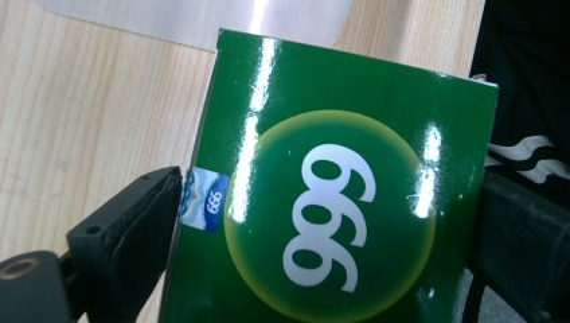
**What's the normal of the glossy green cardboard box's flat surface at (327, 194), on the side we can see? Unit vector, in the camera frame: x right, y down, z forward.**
[0.02, -0.05, -1.00]

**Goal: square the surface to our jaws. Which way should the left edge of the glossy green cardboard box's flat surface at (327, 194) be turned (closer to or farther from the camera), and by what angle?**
Turn it farther from the camera by 1°.

